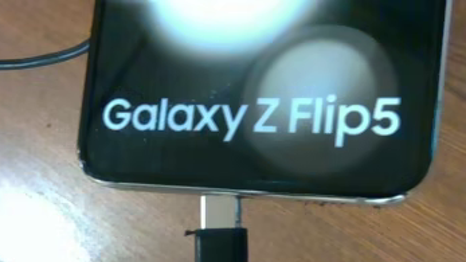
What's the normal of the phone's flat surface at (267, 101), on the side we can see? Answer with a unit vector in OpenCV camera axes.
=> (-0.24, -0.29, -0.93)
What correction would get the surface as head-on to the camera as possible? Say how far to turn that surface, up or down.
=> Turn it down by 21°.
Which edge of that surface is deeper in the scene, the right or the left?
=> The left edge.
